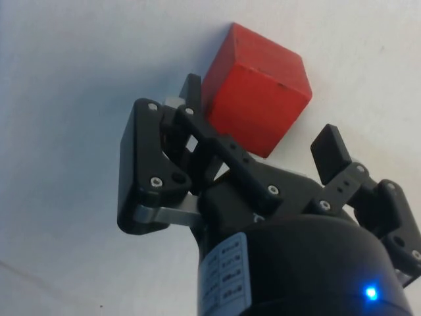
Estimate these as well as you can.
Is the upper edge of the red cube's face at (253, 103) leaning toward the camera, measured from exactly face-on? yes
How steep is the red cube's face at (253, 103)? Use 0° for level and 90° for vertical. 2 degrees
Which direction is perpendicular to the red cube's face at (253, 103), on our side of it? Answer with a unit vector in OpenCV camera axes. x=-0.01, y=0.62, z=-0.78
